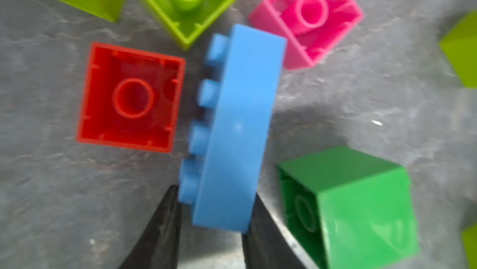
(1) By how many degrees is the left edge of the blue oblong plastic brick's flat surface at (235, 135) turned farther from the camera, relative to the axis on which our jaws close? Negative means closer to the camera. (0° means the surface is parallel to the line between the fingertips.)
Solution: -9
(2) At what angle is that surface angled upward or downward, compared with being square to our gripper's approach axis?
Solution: 27° up.
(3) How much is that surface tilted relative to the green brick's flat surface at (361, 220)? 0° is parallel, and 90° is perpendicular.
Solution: 3°.
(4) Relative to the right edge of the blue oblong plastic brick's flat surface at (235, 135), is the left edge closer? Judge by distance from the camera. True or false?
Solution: True.
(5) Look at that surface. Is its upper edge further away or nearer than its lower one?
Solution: Nearer.
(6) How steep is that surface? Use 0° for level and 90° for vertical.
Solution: 1°.
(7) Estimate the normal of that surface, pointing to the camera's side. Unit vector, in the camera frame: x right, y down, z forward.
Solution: x=0.28, y=0.22, z=-0.94
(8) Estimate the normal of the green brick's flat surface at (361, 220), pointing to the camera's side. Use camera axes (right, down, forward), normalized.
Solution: x=0.27, y=0.17, z=-0.95
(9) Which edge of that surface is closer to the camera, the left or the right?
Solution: Left.
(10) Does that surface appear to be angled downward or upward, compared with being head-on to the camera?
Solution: Down.
